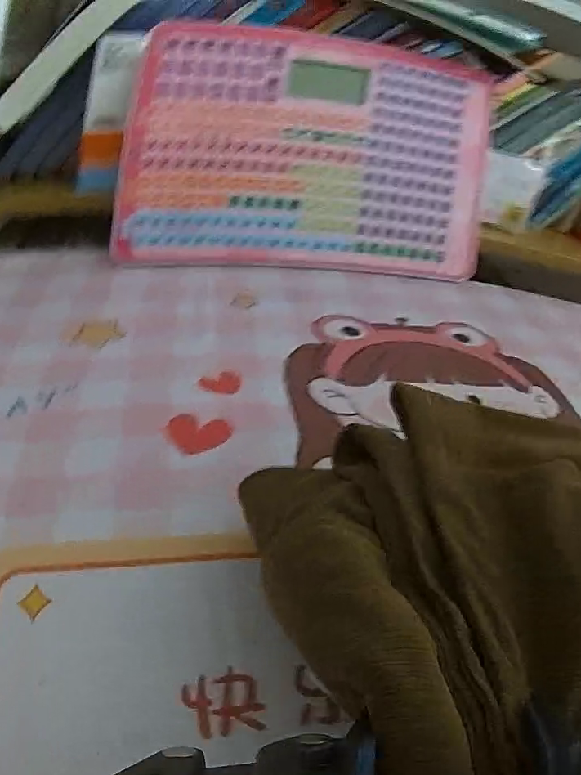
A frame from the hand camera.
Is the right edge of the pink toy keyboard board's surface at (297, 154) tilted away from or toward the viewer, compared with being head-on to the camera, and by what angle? away by 13 deg
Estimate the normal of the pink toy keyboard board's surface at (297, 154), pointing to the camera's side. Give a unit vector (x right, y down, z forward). x=0.22, y=0.13, z=-0.97
